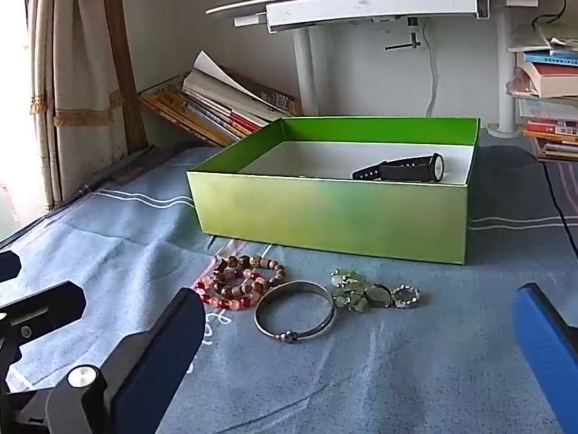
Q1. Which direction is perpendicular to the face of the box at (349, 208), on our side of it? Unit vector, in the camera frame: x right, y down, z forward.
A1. (-0.46, 0.47, -0.75)

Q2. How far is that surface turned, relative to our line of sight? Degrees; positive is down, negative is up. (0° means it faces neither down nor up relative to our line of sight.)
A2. 29

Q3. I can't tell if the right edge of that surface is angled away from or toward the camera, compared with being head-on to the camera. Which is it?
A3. Toward.

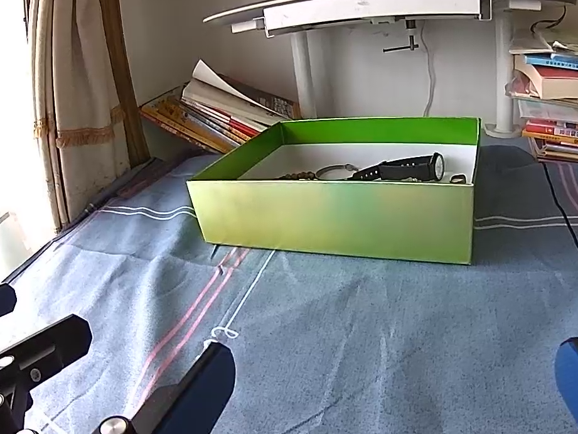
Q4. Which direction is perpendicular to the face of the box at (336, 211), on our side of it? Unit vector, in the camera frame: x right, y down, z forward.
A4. (-0.44, 0.49, -0.75)

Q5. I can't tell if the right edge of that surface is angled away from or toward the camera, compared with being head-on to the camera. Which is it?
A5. Toward.

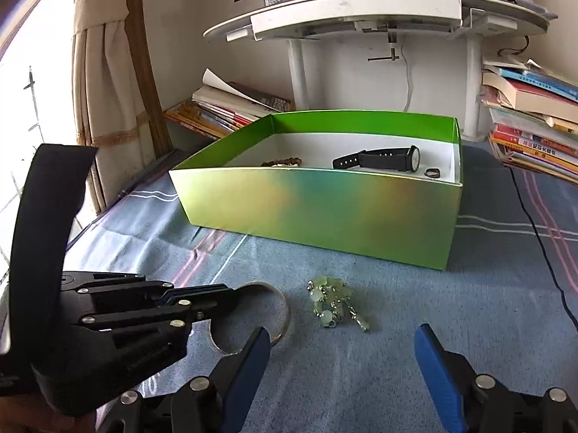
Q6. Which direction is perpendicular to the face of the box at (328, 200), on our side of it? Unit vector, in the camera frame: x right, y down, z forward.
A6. (-0.48, 0.56, -0.68)

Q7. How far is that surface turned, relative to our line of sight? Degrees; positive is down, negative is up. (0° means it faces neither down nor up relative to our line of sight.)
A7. 33

